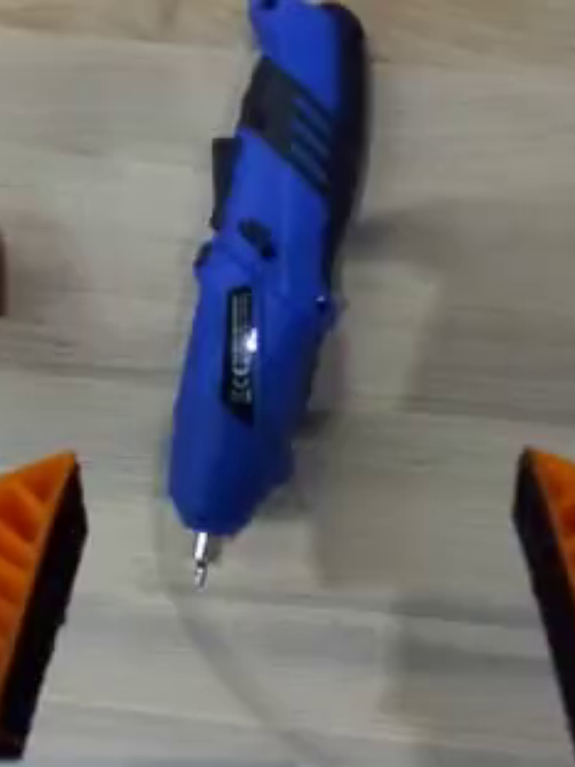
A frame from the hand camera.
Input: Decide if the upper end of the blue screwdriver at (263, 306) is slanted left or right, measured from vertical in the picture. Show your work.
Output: Ends: upper (333, 3); lower (198, 585)
Result: Right
